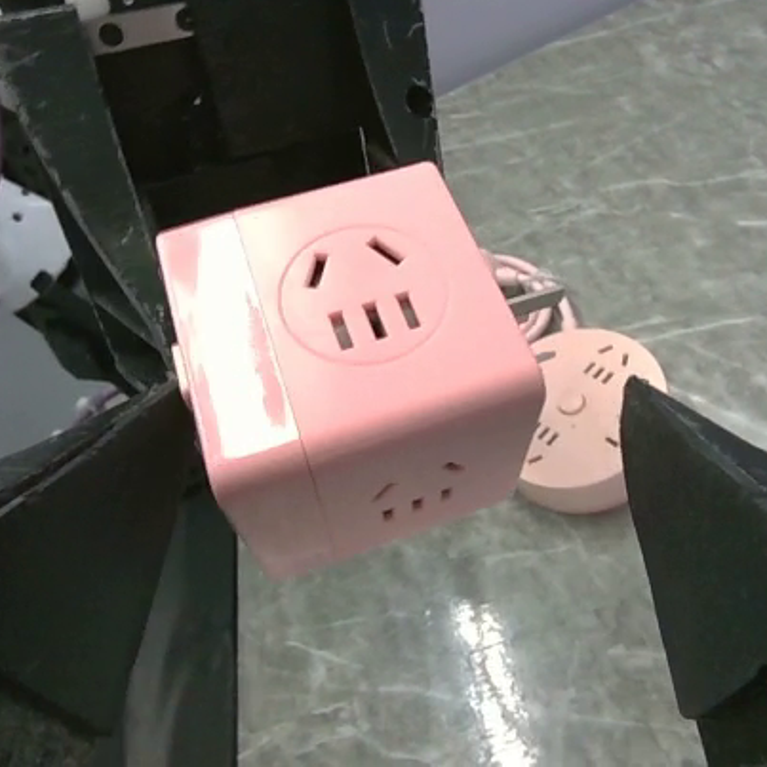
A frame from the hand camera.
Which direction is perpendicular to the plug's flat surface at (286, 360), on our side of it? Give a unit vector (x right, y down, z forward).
(-0.04, -0.46, -0.89)
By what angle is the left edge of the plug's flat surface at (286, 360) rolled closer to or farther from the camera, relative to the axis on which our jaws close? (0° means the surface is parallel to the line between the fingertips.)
Closer by 1°
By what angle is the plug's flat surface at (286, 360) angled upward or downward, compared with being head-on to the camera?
Up by 30°
